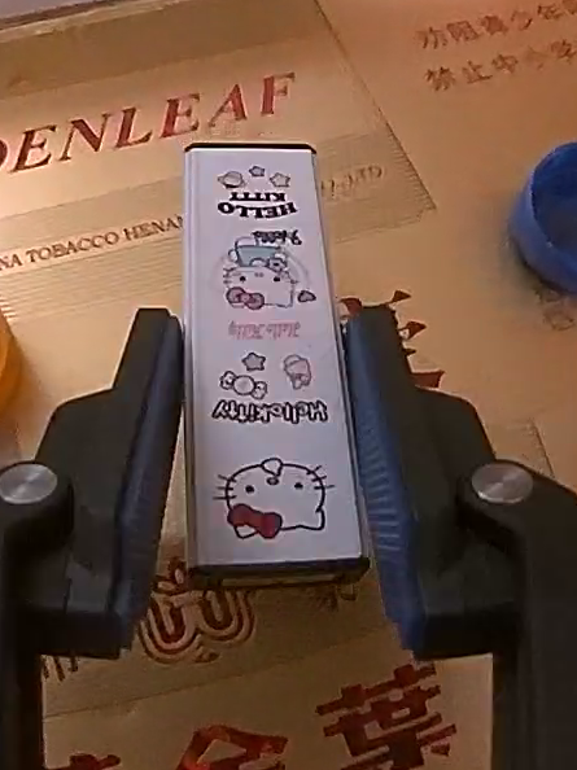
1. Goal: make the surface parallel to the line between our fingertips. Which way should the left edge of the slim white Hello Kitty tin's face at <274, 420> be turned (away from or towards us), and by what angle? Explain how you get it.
Normal (right, down, forward): x=0.10, y=-0.32, z=-0.94
Line between the fingertips: x=1.00, y=0.00, z=0.04
Result: turn it away from us by 4°
